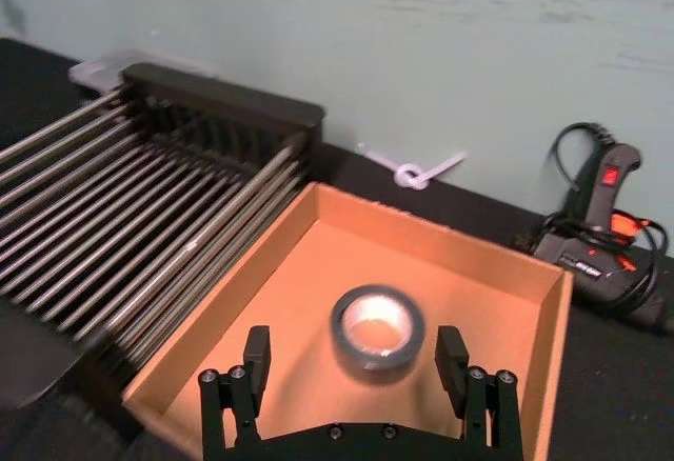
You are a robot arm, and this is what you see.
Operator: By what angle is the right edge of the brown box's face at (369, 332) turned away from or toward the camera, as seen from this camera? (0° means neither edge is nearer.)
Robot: Away by 3°.
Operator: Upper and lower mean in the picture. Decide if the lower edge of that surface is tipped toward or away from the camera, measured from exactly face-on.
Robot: Toward.
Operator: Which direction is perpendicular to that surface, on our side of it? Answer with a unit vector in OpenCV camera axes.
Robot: x=-0.01, y=-0.70, z=-0.71
